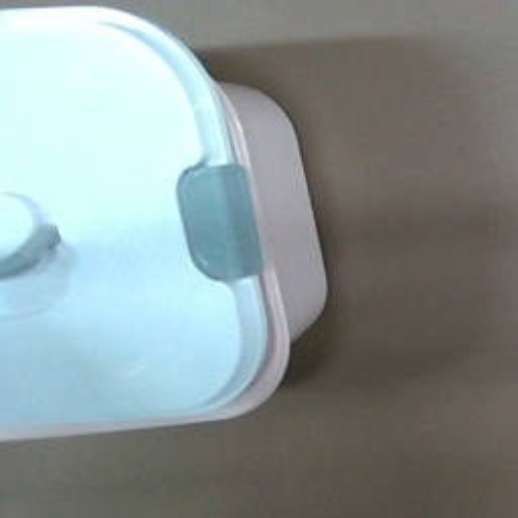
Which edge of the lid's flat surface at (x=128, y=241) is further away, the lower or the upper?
lower
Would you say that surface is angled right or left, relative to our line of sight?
left
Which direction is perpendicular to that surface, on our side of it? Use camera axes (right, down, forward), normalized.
x=-0.43, y=0.20, z=-0.88
